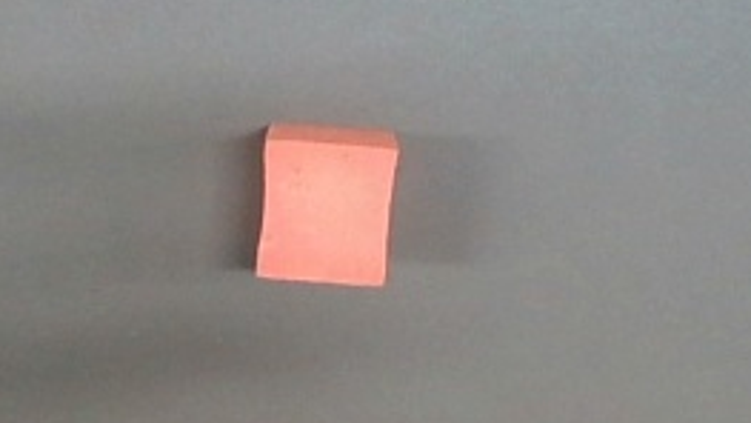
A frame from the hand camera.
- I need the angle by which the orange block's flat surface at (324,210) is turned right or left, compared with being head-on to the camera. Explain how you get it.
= Normal (right, down, forward): [0.06, 0.20, -0.98]
Result: Right by 1 deg
